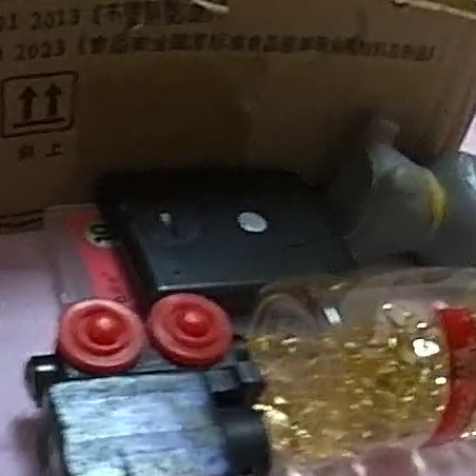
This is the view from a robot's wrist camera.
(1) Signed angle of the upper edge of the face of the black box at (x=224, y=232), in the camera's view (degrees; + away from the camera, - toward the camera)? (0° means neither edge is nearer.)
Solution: 50
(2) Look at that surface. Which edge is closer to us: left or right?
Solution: Left.
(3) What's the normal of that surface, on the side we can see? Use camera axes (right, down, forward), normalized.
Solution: (0.26, -0.74, -0.62)
